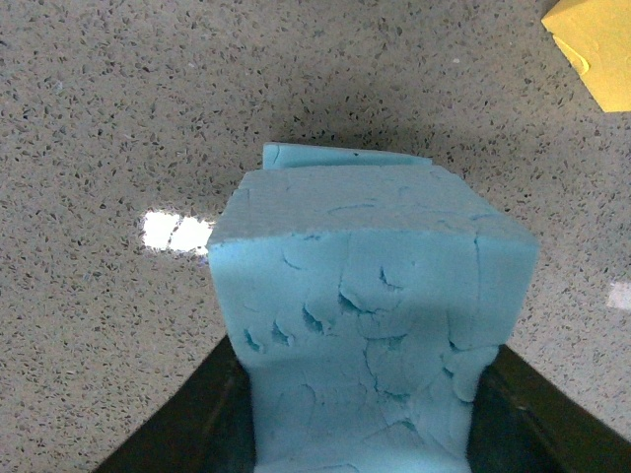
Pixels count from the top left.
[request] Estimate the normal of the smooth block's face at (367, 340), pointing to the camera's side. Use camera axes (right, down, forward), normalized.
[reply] [0.01, 0.27, -0.96]
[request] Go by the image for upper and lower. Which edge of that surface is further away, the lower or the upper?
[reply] the lower edge
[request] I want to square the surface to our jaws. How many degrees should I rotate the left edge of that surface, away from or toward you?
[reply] 0°
